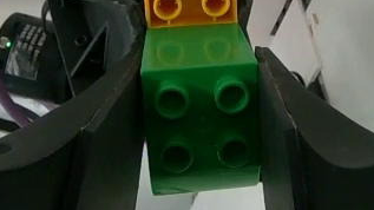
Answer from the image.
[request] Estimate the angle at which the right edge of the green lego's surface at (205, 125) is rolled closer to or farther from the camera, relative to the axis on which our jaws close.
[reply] Farther by 1 deg.
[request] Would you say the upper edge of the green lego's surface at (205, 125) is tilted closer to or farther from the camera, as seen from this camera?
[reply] Closer.
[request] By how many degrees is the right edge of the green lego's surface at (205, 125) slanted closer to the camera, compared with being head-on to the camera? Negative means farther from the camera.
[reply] 1
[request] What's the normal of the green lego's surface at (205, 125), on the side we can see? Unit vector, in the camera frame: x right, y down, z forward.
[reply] (-0.05, 0.34, -0.94)
